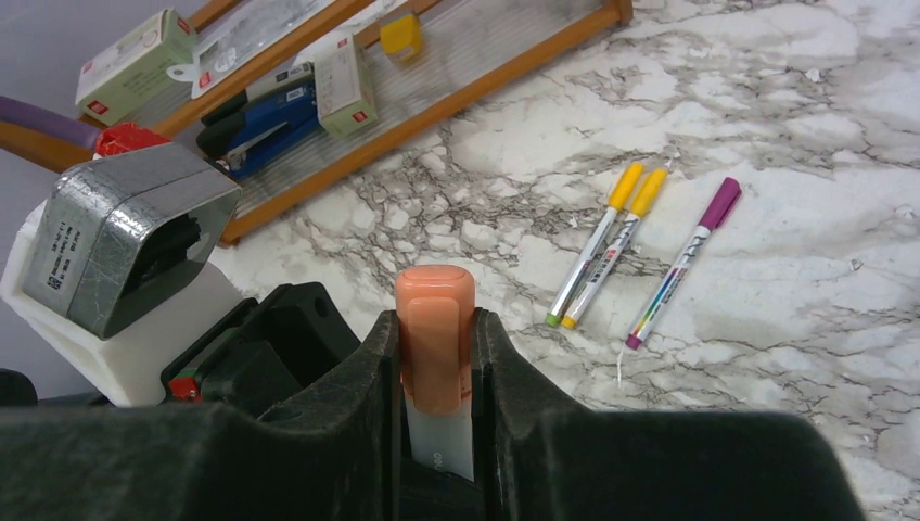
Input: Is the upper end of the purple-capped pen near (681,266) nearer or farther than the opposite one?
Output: farther
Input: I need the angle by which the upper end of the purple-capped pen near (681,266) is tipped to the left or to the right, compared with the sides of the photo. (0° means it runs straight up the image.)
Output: right by 33°
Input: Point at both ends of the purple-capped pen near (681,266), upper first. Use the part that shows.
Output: (736,180) and (629,346)
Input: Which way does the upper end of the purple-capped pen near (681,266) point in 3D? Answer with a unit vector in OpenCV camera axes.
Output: (0.57, -0.81, 0.09)
